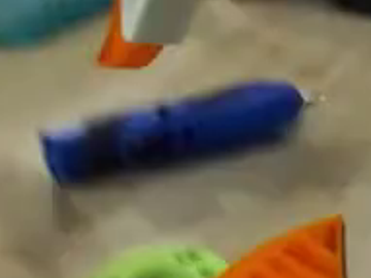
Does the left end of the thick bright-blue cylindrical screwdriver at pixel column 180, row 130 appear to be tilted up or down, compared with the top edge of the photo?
Down
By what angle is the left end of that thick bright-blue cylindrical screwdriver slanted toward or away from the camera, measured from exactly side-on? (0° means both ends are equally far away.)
15° toward the camera
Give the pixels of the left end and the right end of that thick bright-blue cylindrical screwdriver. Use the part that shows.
column 46, row 162 and column 304, row 101
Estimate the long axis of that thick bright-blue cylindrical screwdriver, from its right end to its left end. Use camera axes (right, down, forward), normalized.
x=-0.94, y=0.24, z=-0.26
